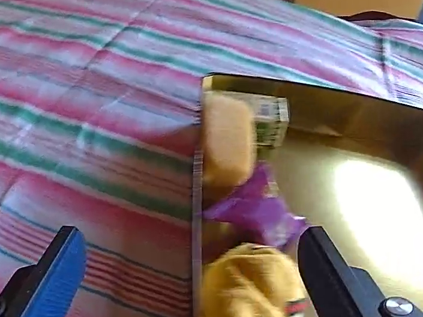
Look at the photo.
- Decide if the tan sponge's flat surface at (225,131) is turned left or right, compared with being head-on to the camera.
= Right.
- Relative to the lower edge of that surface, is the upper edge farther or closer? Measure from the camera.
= Farther.
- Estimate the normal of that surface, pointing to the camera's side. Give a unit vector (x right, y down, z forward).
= x=0.14, y=-0.60, z=-0.78
